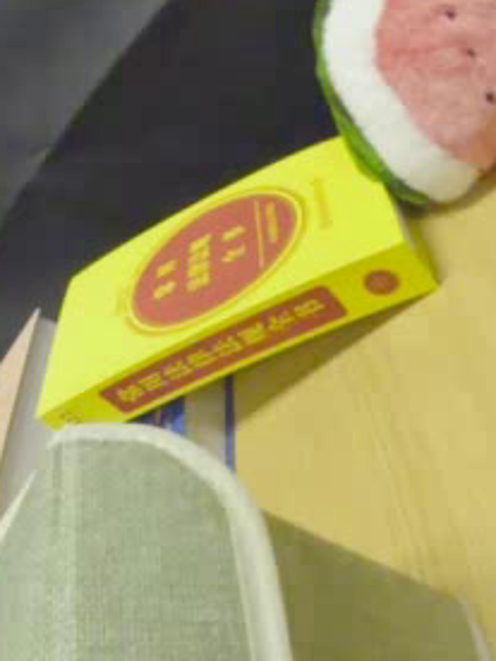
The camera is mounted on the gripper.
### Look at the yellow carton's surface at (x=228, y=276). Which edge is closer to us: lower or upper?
the lower edge

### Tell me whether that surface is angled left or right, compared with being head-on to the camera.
left

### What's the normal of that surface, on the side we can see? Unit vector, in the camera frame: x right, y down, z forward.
[-0.56, -0.61, -0.57]

